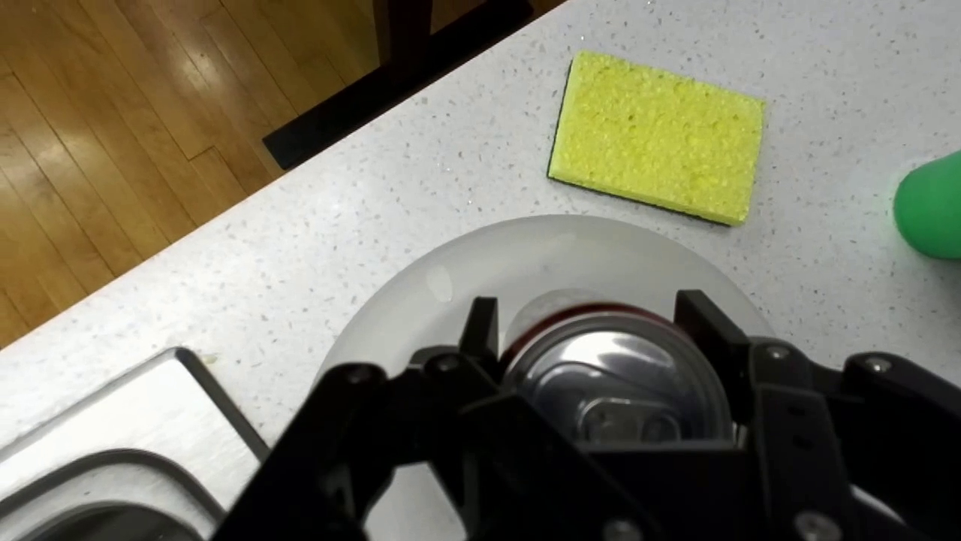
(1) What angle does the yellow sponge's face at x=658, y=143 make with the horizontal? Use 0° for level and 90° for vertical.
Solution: 2 deg
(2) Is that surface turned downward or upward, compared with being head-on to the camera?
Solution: Up
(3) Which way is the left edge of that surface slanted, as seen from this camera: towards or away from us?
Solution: Towards
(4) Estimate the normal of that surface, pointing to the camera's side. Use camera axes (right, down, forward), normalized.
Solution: x=0.15, y=-0.07, z=-0.99
